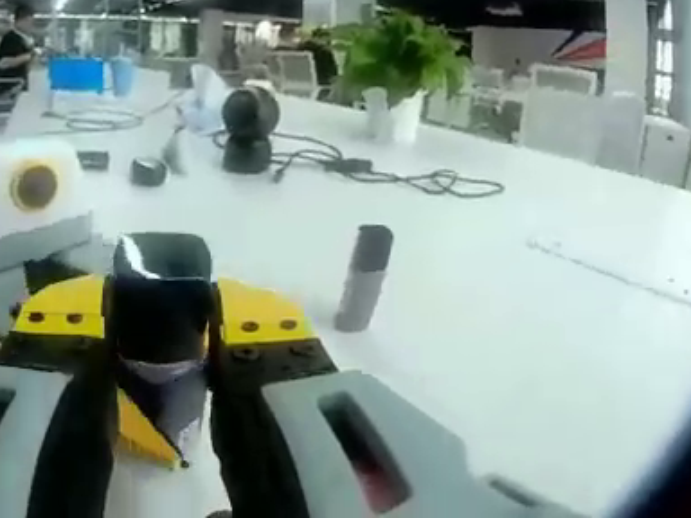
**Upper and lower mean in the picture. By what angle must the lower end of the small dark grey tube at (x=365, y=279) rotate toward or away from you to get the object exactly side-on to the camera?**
Turn it toward me by 28 deg

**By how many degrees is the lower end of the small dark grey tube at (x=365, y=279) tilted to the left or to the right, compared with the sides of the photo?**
To the left by 16 deg

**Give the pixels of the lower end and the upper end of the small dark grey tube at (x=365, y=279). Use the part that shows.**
(x=349, y=332) and (x=379, y=225)

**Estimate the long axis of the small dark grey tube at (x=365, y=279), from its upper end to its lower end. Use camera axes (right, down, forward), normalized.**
x=-0.18, y=0.89, z=0.42

